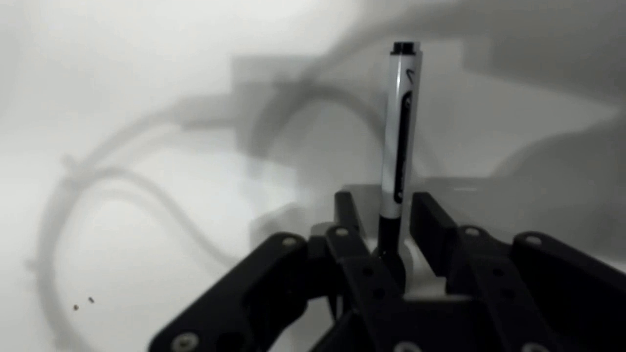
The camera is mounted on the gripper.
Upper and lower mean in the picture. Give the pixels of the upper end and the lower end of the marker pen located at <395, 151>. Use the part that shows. <405, 42> and <387, 255>
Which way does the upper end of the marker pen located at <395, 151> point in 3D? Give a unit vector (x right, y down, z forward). [0.01, -0.95, -0.33]
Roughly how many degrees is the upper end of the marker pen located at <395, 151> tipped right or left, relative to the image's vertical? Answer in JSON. {"direction": "right", "degrees": 5}
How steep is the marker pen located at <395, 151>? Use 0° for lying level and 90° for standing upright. 1°
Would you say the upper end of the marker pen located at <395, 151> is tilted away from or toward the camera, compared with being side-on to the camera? Toward
